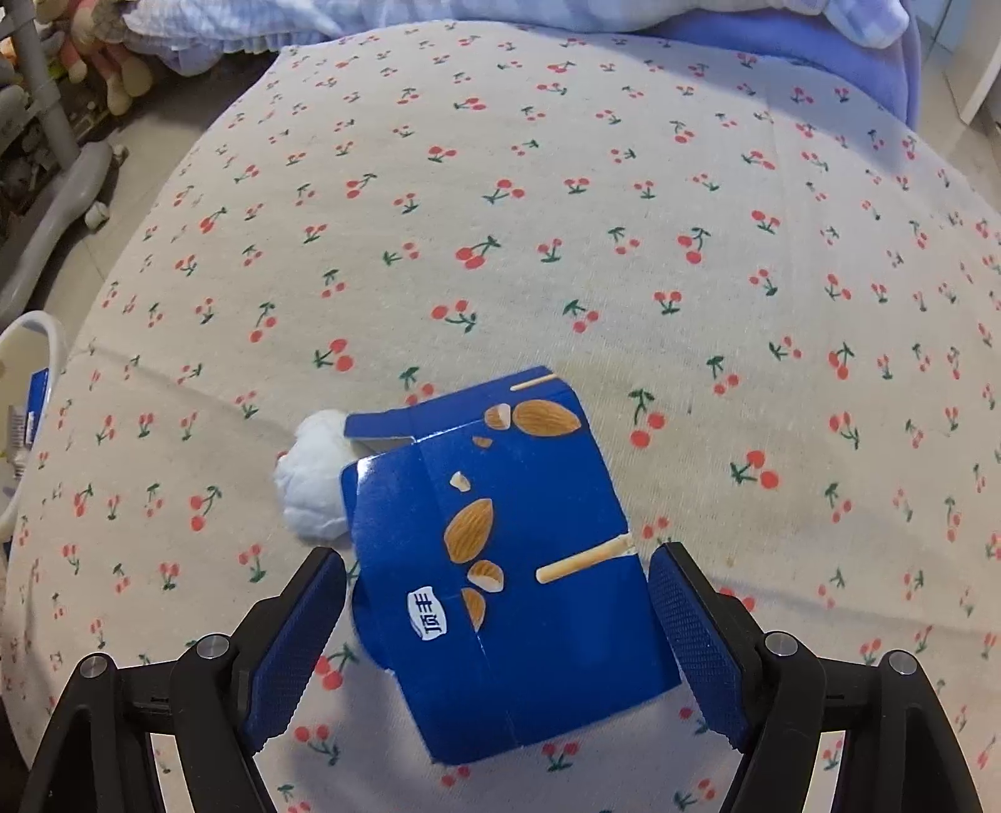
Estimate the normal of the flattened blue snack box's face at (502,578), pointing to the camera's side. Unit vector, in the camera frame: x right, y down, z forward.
(-0.01, -0.33, -0.94)

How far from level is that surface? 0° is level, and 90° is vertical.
4 degrees.

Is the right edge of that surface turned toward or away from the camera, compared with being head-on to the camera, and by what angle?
1 degree toward the camera.

